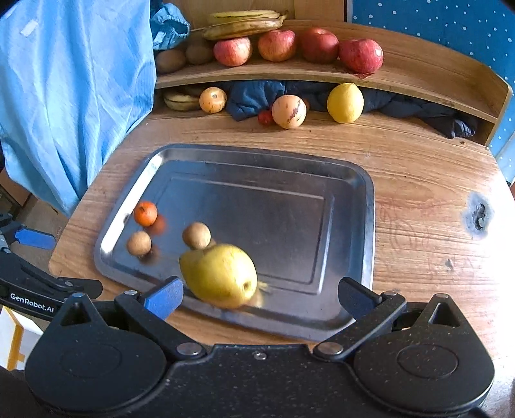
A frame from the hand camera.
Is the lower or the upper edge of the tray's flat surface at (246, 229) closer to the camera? the lower edge
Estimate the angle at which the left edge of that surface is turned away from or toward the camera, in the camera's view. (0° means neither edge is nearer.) 11° away from the camera
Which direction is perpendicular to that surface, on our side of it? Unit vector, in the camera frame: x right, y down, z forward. [-0.12, -0.57, -0.81]
